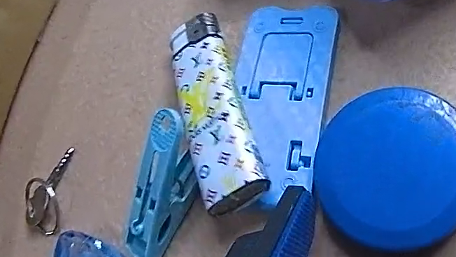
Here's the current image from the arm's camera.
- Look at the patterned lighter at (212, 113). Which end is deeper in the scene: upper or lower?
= Upper
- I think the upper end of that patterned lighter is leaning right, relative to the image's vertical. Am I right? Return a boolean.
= False
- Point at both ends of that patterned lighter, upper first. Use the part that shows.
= (191, 15) and (239, 209)
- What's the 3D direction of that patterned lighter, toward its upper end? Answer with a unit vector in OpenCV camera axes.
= (-0.22, -0.78, 0.59)
